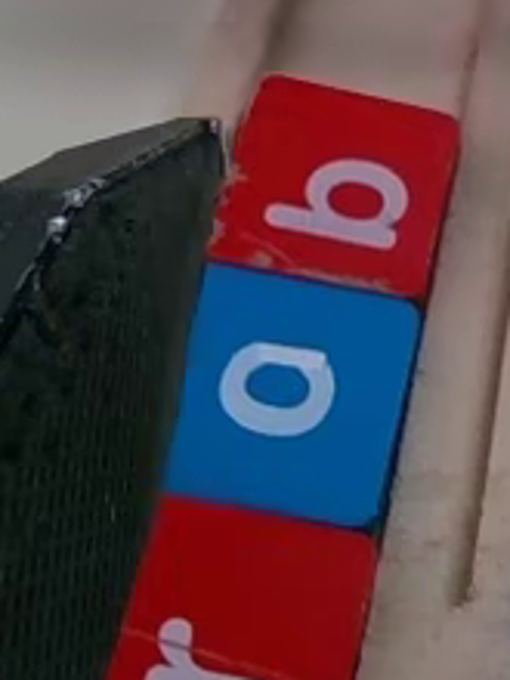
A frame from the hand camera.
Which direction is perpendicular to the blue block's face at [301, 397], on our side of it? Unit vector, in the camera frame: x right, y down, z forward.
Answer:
x=-0.07, y=-0.43, z=-0.90
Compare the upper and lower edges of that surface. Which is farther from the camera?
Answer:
the upper edge
